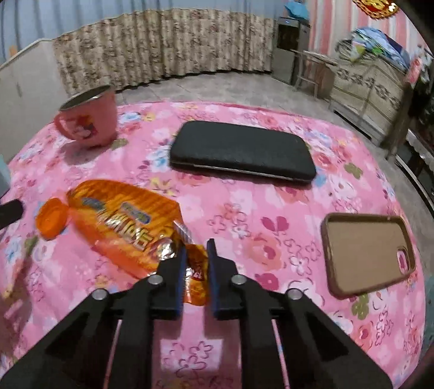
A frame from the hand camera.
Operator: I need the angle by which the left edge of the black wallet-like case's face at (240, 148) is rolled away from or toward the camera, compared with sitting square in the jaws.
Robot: 3° away
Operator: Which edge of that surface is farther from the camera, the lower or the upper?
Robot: upper
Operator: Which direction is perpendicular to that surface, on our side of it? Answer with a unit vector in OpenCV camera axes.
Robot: (0.05, -0.61, -0.79)
